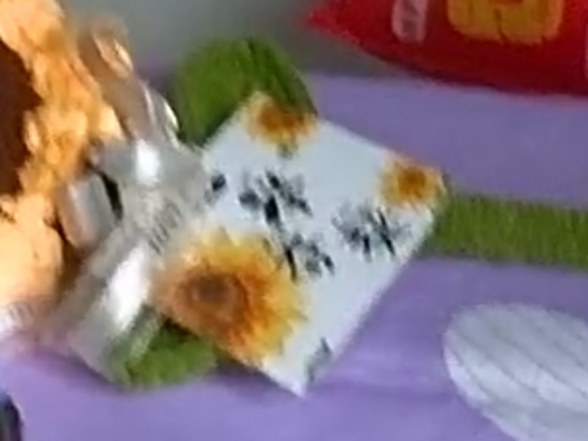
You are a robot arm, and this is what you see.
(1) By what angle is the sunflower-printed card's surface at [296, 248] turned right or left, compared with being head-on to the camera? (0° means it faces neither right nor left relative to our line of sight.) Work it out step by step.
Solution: Normal (right, down, forward): (0.03, -0.66, -0.75)
Result: 3° right
